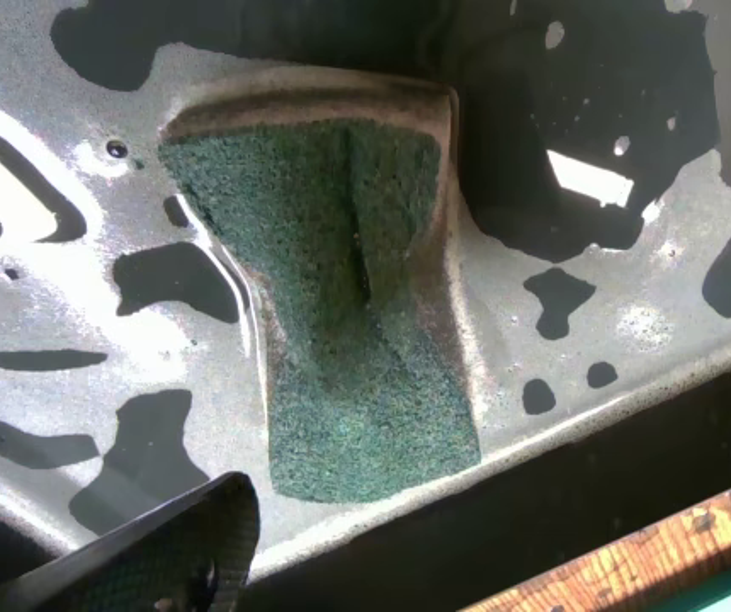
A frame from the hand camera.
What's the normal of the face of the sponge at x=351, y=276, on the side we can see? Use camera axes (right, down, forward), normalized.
x=0.09, y=0.48, z=-0.87
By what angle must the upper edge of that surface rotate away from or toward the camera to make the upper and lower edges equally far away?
Turn it away from the camera by 26 degrees
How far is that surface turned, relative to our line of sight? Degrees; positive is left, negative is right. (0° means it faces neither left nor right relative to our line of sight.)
-4
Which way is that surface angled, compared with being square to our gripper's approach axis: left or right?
Right
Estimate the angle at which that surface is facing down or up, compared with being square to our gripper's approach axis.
Down by 4 degrees
